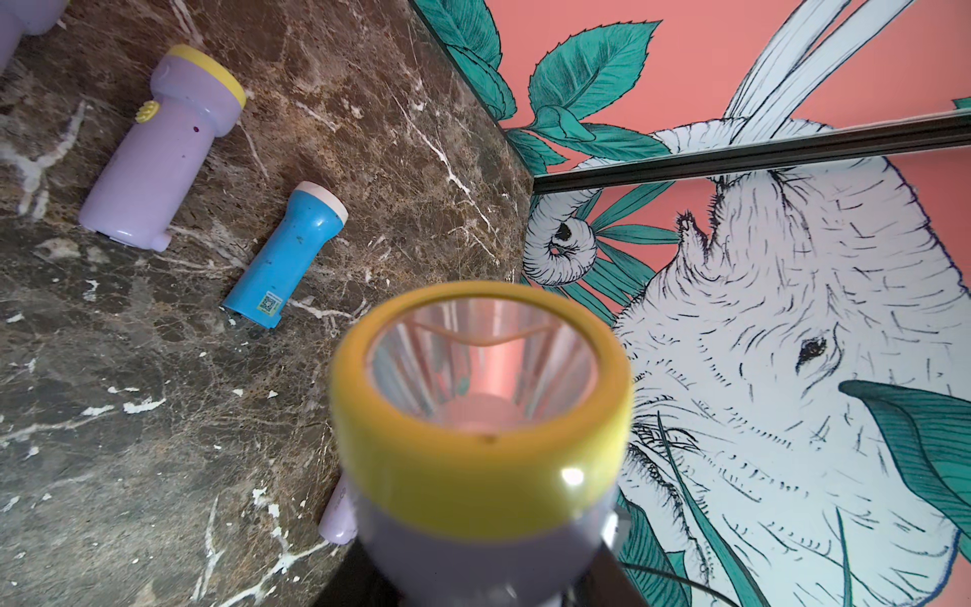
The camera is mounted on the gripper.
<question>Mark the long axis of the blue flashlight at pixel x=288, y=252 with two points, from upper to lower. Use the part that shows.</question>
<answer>x=329, y=192 and x=244, y=316</answer>
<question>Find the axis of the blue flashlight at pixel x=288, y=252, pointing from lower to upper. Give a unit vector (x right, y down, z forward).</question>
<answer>[0.41, -0.86, 0.31]</answer>
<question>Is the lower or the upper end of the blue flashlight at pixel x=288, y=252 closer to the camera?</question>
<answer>lower</answer>
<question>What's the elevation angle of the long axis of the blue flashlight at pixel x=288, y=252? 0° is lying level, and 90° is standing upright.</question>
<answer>8°</answer>
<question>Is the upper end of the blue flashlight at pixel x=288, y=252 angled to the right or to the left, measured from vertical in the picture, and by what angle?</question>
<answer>right by 34°</answer>
